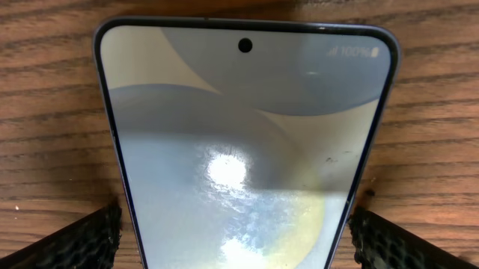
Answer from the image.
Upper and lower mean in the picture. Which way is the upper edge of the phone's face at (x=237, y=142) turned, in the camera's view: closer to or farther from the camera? closer
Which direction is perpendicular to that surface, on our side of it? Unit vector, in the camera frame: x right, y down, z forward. [0.00, 0.46, -0.89]
